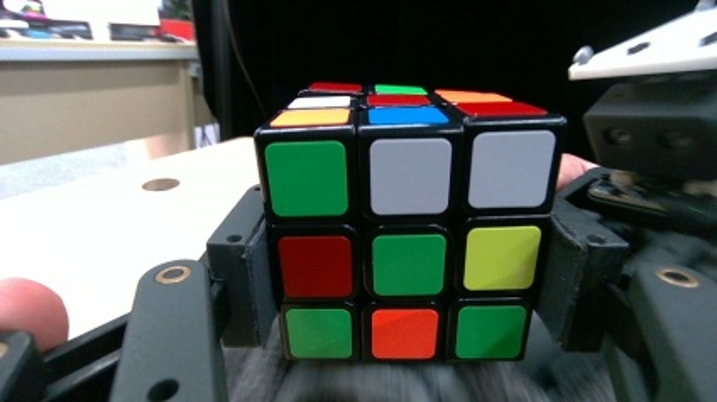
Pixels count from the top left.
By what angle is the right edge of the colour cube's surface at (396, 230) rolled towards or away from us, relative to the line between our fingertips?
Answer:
1 degree towards us
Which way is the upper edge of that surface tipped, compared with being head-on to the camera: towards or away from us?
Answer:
towards us
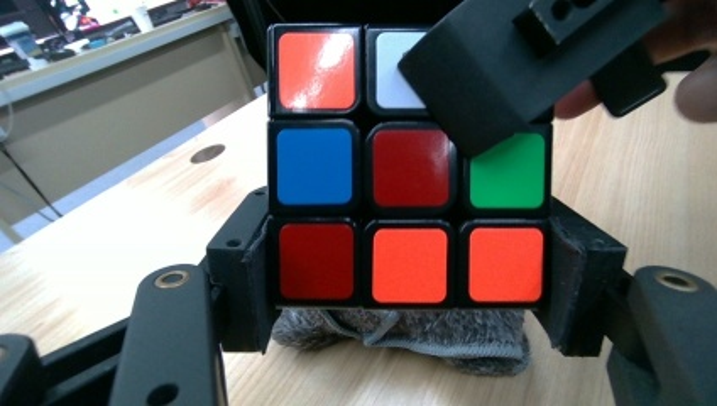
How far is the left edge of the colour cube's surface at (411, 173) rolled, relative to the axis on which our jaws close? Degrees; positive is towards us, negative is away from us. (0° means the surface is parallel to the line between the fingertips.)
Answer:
-2
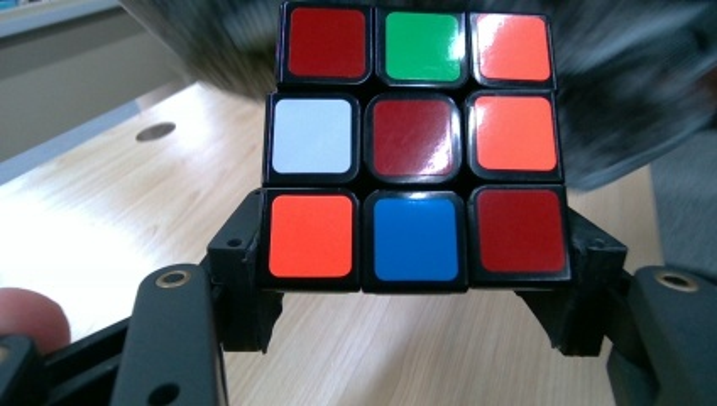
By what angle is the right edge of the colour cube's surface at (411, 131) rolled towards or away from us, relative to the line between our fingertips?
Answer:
0 degrees
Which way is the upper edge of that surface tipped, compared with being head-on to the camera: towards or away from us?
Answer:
away from us
